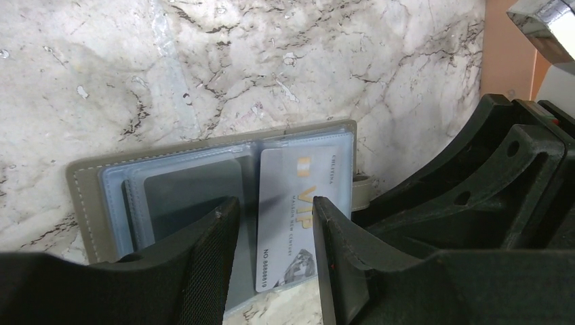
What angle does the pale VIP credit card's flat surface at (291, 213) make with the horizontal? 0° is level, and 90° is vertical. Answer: 1°
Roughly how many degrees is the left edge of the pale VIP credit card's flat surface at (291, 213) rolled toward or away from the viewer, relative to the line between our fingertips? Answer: Toward by 32°
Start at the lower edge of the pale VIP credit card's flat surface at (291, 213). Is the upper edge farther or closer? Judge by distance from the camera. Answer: Closer
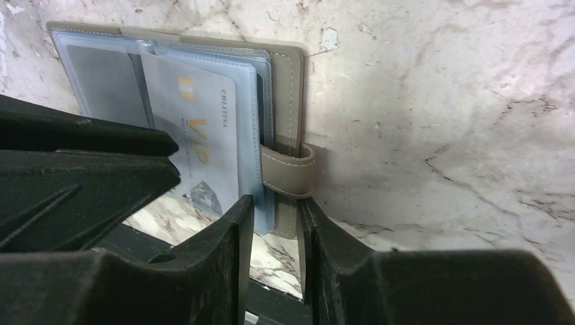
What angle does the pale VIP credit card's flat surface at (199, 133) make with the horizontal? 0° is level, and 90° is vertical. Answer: 2°
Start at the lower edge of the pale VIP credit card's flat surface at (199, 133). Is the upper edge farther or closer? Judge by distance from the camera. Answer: Closer
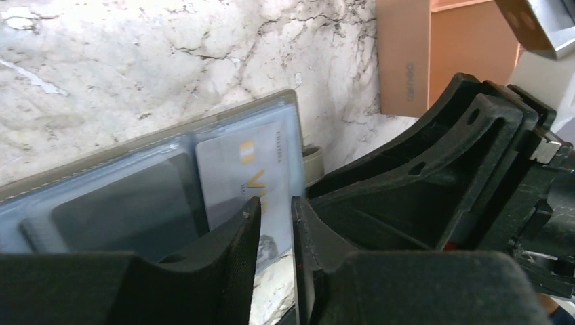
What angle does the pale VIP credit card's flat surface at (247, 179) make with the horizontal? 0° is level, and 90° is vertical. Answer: 1°
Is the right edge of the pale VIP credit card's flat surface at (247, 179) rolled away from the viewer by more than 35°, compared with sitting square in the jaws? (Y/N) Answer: Y
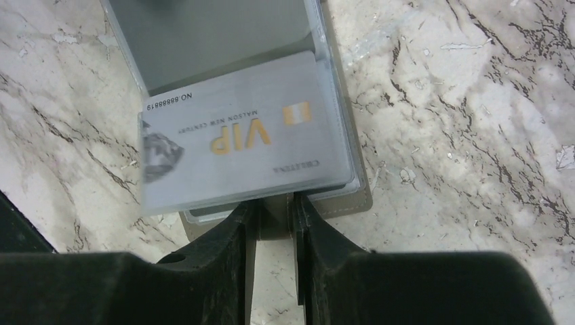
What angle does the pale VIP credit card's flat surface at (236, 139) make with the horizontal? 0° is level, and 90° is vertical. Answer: 25°
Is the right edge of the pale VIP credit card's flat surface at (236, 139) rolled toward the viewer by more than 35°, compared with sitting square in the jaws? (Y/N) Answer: N
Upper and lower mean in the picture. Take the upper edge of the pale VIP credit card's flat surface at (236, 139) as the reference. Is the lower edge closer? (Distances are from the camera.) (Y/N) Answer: Y
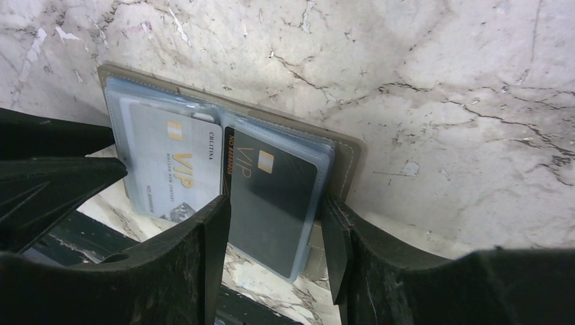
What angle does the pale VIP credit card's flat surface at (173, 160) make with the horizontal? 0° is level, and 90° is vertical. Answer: 4°
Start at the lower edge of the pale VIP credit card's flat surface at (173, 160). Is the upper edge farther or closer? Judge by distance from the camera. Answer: Closer
